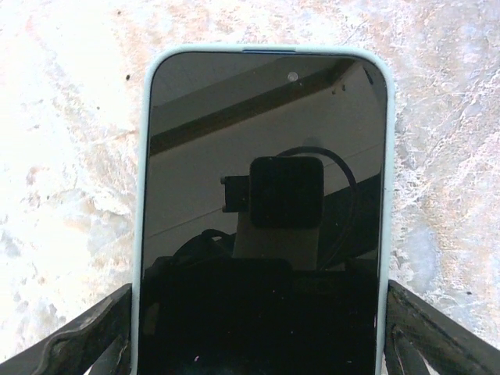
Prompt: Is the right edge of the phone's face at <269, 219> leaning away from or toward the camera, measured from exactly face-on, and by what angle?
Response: 0°

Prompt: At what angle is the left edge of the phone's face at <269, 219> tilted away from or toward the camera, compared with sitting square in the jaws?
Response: 3° away

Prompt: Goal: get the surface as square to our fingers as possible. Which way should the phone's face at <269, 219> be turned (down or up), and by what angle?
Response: Turn it 32° down

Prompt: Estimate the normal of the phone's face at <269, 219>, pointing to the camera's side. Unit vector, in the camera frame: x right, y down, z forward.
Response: (-0.07, -0.11, -0.99)

